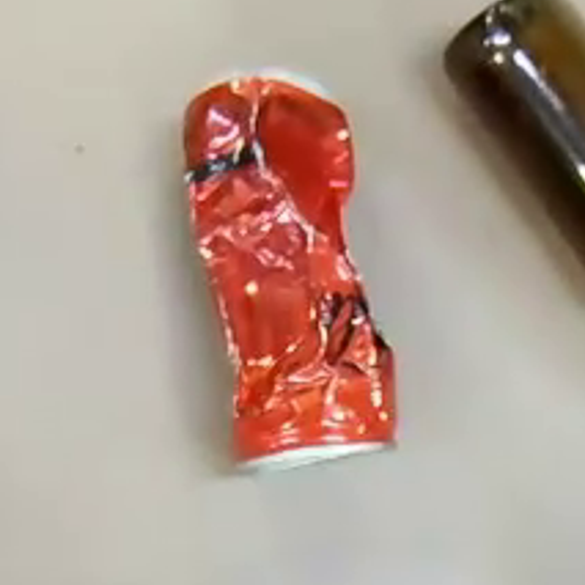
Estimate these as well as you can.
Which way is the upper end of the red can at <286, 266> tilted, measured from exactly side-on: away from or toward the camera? Away.
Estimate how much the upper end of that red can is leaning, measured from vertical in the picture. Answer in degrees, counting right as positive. -12
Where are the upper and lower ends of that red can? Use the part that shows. <244, 75> and <325, 458>
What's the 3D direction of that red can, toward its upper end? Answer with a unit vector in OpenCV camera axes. [-0.19, -0.95, 0.26]
